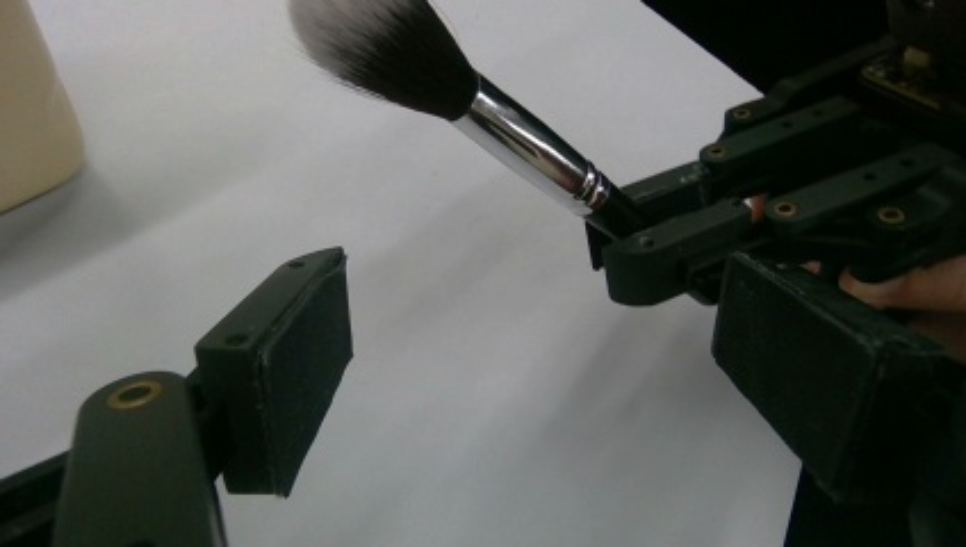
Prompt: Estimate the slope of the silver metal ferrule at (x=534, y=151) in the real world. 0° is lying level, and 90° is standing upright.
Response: 24 deg

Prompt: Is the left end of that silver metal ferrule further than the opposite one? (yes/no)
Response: no

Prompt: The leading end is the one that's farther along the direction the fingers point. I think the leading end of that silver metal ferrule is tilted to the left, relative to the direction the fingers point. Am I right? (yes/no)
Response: no

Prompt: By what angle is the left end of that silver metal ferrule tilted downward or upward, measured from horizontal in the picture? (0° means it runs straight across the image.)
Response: 37 deg upward

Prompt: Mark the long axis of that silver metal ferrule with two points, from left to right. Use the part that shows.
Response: (x=465, y=99) and (x=602, y=202)

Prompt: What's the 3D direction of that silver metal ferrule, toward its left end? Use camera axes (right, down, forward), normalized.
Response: x=-0.73, y=-0.36, z=-0.58

